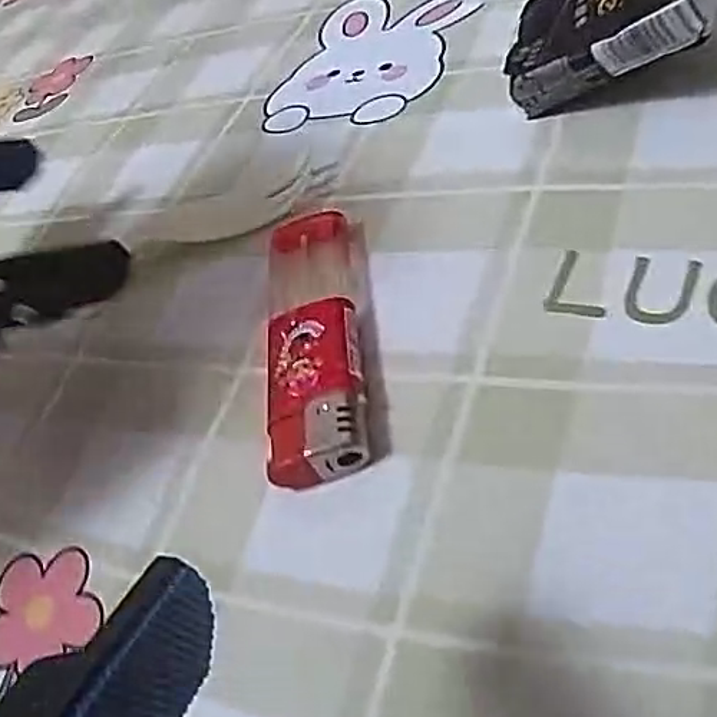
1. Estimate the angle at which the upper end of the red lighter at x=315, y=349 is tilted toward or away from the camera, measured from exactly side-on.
48° away from the camera
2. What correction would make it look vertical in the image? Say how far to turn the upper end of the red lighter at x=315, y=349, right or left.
turn it 3° right
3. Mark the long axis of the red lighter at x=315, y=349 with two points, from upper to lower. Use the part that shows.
x=310, y=211 and x=324, y=487
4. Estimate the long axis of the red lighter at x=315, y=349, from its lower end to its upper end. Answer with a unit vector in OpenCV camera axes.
(-0.07, -0.70, 0.71)
